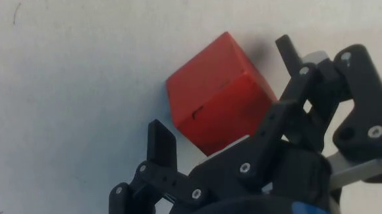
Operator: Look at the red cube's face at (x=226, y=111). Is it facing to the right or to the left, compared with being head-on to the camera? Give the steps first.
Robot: Normal (right, down, forward): [0.10, 0.52, -0.85]
Result: to the right
